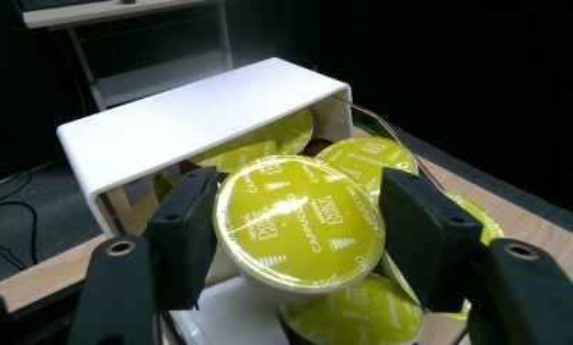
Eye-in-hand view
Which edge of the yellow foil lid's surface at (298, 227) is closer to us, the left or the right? The left edge.
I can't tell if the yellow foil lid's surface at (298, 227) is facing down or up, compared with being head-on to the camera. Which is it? Up.
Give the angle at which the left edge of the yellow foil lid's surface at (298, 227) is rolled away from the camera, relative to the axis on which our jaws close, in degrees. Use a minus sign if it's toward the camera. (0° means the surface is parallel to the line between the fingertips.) -4
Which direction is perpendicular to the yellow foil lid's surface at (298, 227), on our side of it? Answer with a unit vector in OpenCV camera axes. (0.12, -0.66, -0.74)
